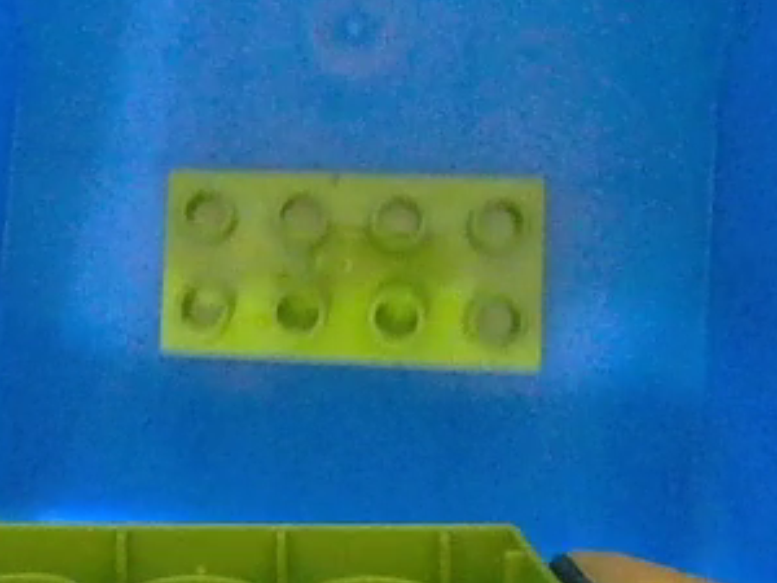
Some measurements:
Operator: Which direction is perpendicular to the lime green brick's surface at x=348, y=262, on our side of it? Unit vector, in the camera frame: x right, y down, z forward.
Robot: x=0.04, y=-0.02, z=-1.00
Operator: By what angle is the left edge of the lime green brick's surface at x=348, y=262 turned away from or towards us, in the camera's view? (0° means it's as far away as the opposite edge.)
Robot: 0 deg
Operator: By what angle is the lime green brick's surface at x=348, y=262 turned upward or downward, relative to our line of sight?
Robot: Upward by 3 deg
